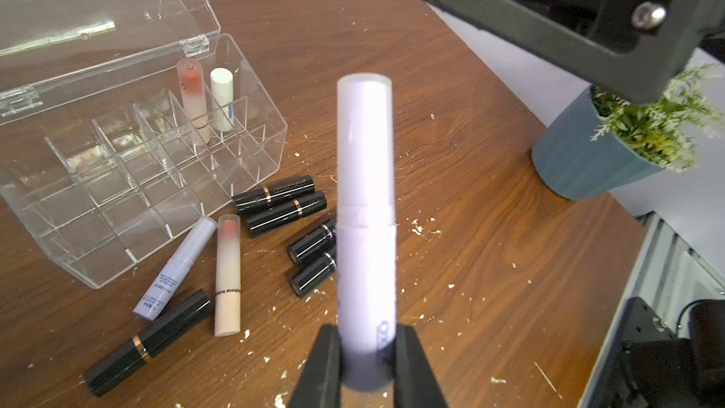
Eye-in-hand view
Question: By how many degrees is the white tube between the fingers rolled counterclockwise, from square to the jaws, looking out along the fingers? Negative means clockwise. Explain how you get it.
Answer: Ends: upper (x=366, y=73); lower (x=368, y=391)
Axis, lower to upper (right, down, forward): (-0.01, -1.00, -0.08)
Fingers: (0.00, -0.57, 0.82)
Result: 0

